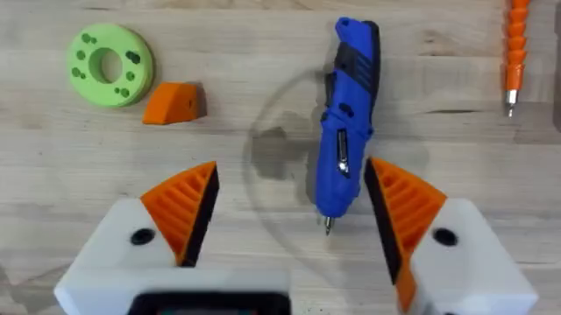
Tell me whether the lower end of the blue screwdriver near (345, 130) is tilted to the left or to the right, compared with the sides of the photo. to the left
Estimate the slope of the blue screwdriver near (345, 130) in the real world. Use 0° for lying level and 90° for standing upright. 3°
